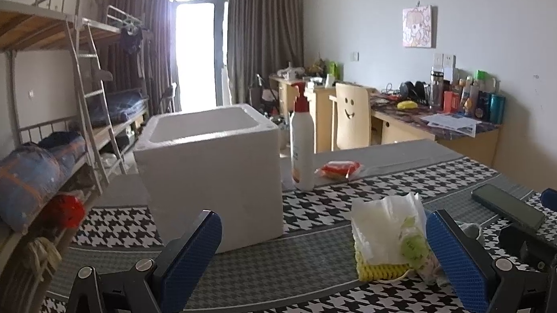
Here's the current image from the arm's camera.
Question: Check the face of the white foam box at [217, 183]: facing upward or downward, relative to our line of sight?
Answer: down

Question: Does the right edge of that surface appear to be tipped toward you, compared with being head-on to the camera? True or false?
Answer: false

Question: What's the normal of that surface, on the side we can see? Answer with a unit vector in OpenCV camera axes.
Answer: [0.36, 0.35, -0.86]

